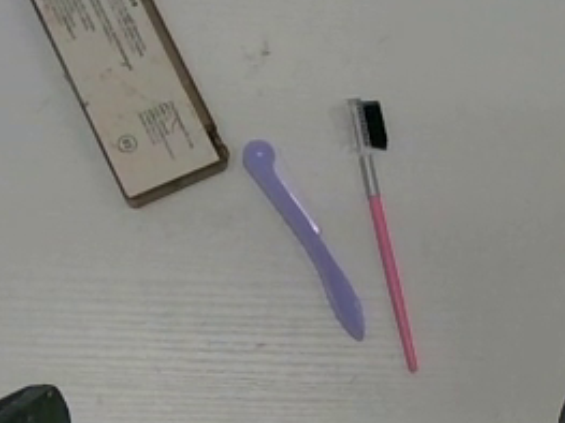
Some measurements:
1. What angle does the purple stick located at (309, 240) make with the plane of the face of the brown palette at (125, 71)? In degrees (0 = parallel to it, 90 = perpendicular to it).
1°
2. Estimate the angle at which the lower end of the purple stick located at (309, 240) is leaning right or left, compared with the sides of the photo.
right by 31°
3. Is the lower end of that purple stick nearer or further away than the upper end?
nearer
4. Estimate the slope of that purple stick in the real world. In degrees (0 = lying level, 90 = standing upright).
1°
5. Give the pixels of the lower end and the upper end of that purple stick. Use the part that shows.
(367, 336) and (249, 142)
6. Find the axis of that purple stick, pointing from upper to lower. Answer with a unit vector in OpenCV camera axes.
(0.51, 0.83, -0.22)
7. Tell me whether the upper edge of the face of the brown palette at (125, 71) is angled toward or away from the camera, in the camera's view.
away from the camera
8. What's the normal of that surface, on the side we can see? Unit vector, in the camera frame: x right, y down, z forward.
(0.04, -0.30, -0.95)
